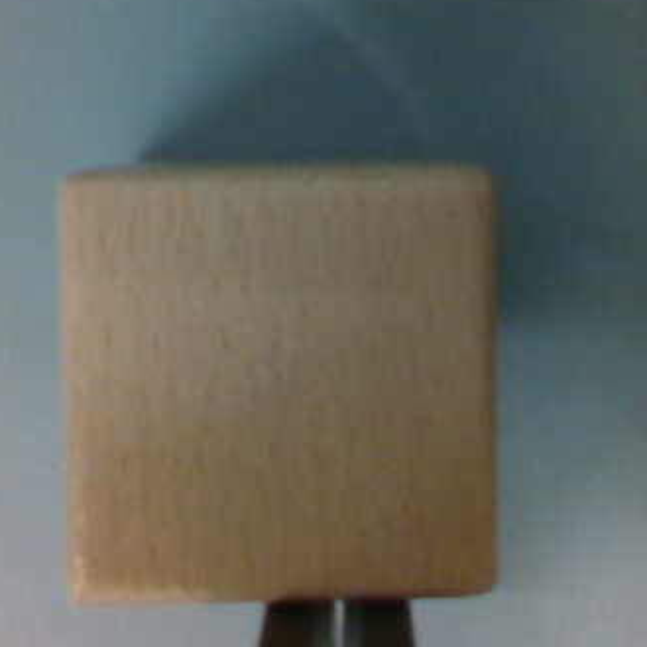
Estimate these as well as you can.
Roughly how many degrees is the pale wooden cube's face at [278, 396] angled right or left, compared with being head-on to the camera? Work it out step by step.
Normal (right, down, forward): (-0.04, 0.11, -0.99)
Result: left by 4°
